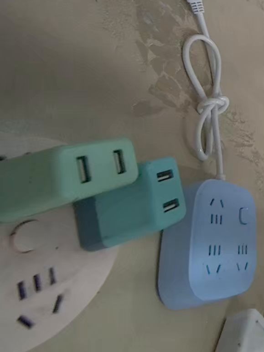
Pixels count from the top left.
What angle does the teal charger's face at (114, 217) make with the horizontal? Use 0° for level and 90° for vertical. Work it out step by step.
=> Normal (right, down, forward): (-0.63, 0.20, -0.75)
Up: (0.71, -0.18, -0.68)
Result: 88 degrees
